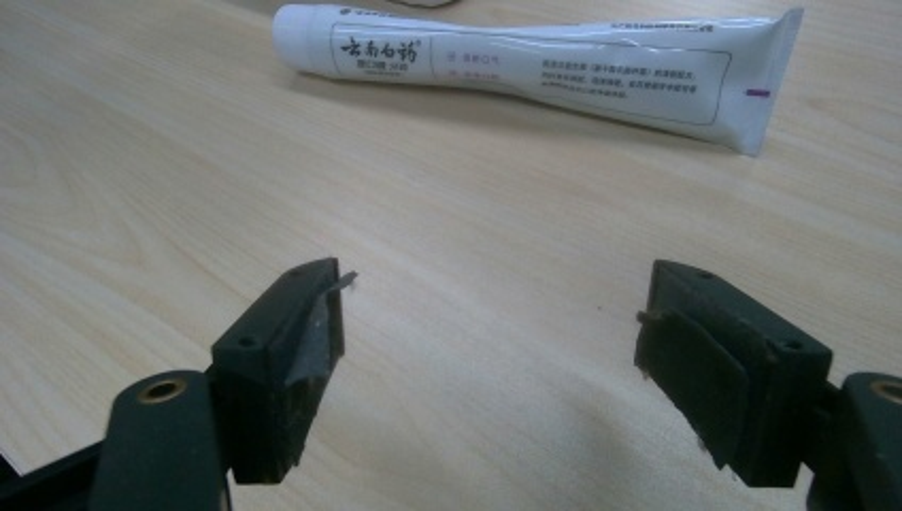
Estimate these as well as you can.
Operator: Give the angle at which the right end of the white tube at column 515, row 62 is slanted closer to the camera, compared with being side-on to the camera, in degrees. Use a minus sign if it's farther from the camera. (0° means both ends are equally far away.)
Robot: 11
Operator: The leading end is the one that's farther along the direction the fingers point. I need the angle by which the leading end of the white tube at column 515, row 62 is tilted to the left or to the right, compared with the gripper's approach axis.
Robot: To the left by 74 degrees.
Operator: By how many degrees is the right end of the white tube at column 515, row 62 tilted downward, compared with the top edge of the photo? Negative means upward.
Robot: 6
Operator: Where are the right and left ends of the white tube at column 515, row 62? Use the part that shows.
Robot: column 779, row 90 and column 273, row 38
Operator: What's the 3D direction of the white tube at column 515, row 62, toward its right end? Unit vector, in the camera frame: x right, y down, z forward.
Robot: (0.96, 0.19, -0.22)
